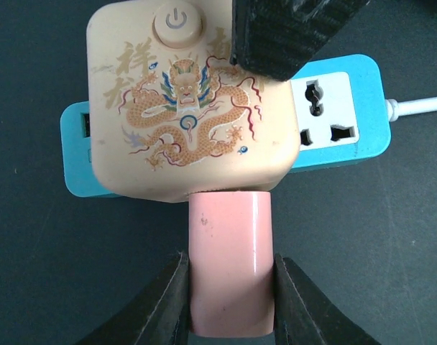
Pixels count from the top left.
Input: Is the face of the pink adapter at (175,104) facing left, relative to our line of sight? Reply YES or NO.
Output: YES
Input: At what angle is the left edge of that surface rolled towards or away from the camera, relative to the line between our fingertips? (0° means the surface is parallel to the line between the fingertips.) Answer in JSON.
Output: {"direction": "away", "degrees": 4}
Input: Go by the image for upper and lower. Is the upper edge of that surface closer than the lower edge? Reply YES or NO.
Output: NO
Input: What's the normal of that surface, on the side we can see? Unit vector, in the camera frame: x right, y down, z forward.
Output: x=-0.12, y=-0.12, z=-0.99
